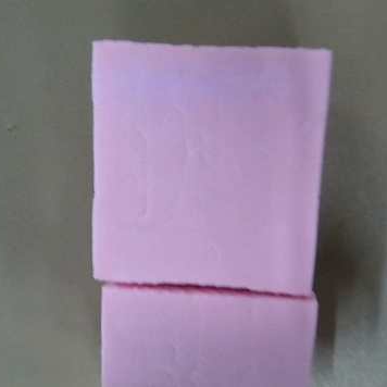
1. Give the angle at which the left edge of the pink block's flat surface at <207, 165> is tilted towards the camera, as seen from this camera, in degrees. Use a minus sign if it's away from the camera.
-7
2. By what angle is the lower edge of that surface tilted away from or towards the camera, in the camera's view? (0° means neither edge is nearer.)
5° towards
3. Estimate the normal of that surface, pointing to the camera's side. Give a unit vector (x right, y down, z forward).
x=-0.15, y=-0.02, z=-0.99
